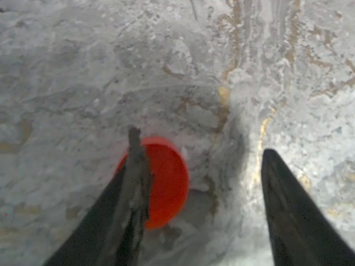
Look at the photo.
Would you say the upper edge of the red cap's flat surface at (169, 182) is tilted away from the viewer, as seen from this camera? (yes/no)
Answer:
no
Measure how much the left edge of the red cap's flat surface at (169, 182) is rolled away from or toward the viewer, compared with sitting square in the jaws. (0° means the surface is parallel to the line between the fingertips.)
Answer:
2° away
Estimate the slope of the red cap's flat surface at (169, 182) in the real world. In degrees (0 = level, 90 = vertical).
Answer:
14°
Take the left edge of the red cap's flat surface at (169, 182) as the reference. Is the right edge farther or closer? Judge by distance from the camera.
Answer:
closer
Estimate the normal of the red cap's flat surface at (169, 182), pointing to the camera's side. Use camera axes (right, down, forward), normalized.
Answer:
(-0.14, 0.26, -0.96)
